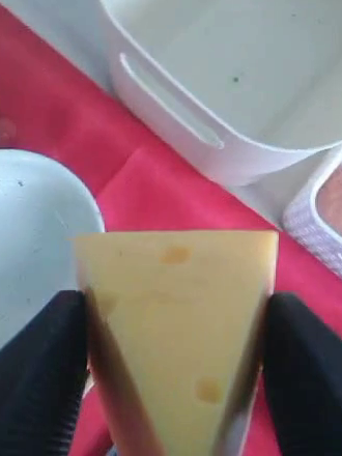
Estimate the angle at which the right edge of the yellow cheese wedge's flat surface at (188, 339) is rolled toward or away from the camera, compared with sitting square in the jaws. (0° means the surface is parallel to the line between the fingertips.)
Toward the camera by 3 degrees.
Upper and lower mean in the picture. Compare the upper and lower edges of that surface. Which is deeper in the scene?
The upper edge.
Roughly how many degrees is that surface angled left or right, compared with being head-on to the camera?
0 degrees.
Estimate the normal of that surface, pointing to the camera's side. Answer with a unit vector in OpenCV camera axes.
x=-0.03, y=-0.51, z=-0.86
